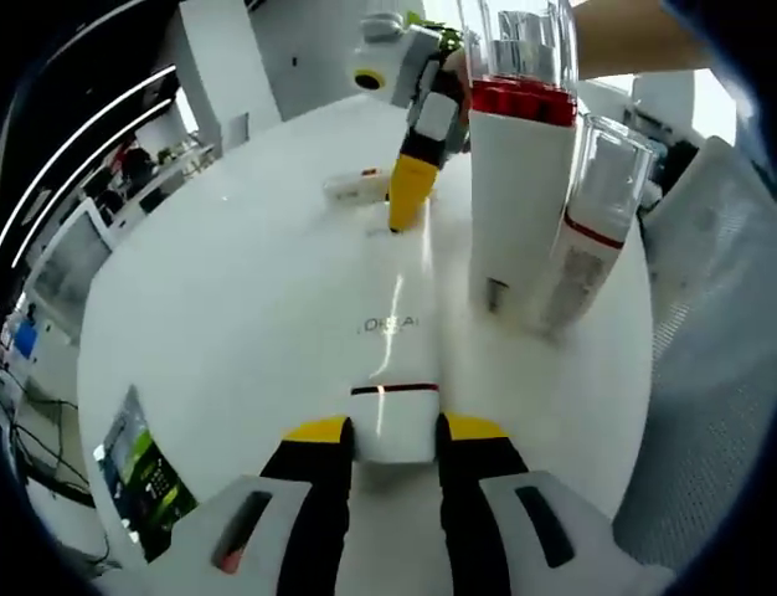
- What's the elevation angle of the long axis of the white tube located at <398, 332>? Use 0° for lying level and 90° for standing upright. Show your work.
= Ends: lower <399, 462>; upper <394, 201>
Axis, upper to lower (right, down, forward): (0.00, 0.79, -0.62)
Up: (-0.16, -0.63, -0.76)
Result: 1 deg
